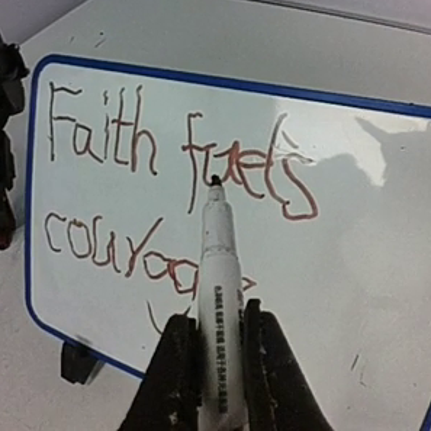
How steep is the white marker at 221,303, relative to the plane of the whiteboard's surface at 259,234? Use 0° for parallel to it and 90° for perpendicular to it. 59°
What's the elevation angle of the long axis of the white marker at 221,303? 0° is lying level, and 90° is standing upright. 13°
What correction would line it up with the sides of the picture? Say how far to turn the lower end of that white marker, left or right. Turn it left by 1°
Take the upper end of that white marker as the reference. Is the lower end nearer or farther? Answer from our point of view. Nearer
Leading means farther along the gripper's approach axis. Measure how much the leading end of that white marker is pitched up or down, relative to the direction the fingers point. Down by 4°
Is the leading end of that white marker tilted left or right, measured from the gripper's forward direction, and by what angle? 0°
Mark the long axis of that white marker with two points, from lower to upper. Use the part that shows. 223,430 and 218,176
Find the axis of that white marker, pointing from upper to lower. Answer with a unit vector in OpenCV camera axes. x=0.00, y=0.61, z=-0.79
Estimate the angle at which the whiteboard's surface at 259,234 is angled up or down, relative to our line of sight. Down by 21°
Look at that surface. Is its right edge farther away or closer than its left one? Closer
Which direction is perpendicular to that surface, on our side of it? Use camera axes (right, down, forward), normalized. x=-0.42, y=0.31, z=-0.85
